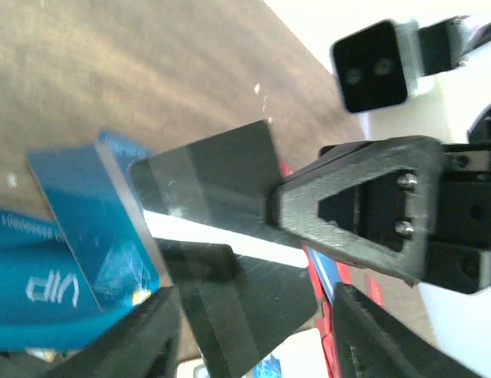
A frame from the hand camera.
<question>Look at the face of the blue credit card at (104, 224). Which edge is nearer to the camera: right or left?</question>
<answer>The left edge.</answer>
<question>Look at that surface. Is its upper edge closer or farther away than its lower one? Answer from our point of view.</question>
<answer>Farther away.</answer>
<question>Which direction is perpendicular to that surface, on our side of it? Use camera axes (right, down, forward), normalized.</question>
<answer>x=0.73, y=-0.39, z=-0.56</answer>
